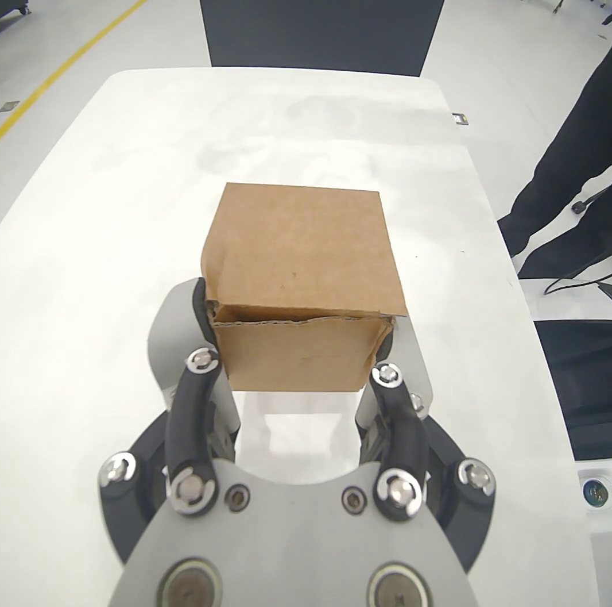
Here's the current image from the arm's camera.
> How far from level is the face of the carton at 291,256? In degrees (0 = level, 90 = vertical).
7 degrees
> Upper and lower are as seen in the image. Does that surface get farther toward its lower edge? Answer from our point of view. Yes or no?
no
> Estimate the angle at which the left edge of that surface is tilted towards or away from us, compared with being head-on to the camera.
1 degree towards
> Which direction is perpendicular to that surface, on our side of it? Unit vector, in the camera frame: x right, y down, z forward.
x=0.06, y=-0.55, z=-0.83
